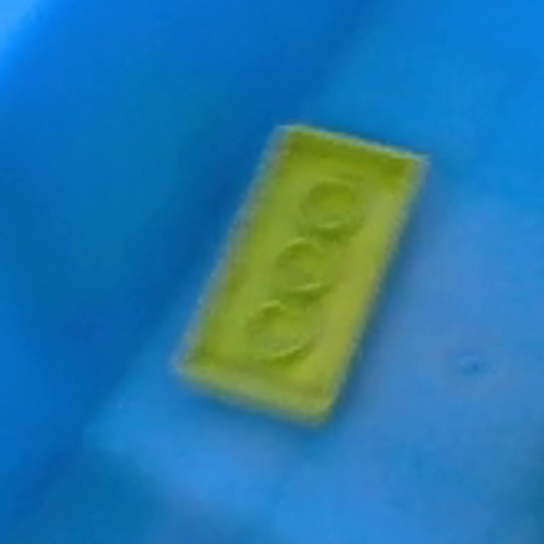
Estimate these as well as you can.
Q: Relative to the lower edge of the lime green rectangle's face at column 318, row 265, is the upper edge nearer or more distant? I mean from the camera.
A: More distant
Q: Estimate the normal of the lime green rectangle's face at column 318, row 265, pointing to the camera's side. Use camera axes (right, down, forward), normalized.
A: (-0.01, -0.43, -0.90)
